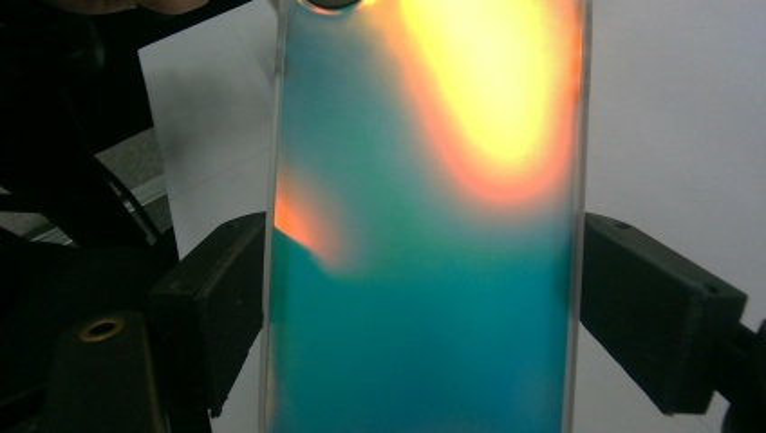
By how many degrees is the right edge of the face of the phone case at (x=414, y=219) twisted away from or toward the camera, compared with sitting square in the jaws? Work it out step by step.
Normal (right, down, forward): [-0.02, -0.01, -1.00]
Line between the fingertips: [1.00, 0.01, 0.01]
Result: 1° toward the camera
